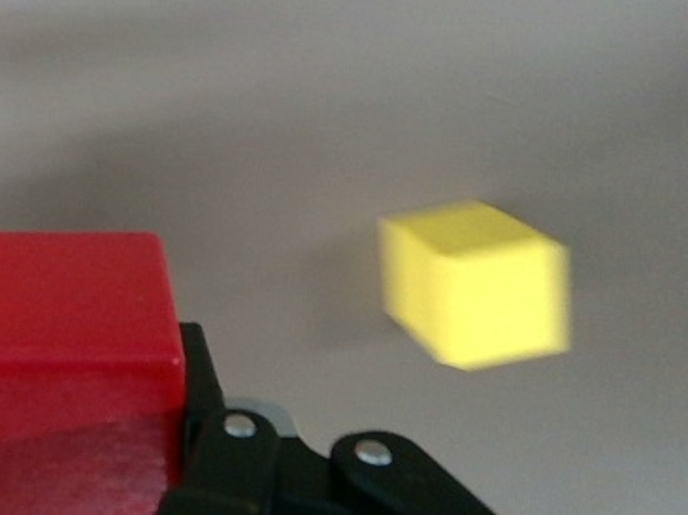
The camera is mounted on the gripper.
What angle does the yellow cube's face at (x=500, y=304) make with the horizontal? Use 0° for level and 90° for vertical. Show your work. Normal (right, down, forward): [0.36, 0.39, -0.85]
Up: [0.40, 0.39, -0.83]
Result: 2 degrees
